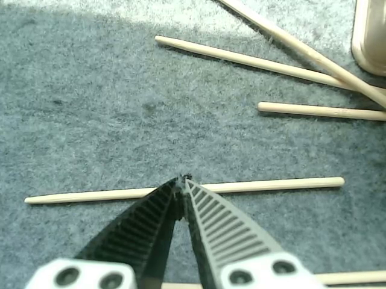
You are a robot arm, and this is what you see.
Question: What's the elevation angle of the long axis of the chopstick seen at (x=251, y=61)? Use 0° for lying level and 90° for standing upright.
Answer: 1°

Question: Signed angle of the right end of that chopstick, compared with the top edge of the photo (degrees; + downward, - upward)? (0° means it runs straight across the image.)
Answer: 13

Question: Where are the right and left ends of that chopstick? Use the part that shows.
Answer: (x=356, y=86) and (x=155, y=38)

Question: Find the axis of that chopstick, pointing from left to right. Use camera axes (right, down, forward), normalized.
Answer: [0.95, 0.28, -0.13]

